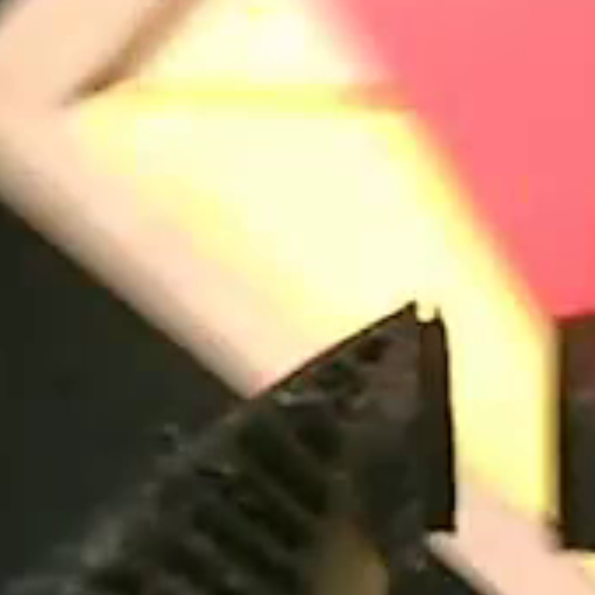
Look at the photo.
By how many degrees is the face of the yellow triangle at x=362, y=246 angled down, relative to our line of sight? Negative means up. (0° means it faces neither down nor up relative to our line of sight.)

24

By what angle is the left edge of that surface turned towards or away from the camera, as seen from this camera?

8° away.

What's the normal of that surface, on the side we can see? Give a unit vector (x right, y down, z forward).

(-0.16, 0.43, -0.89)

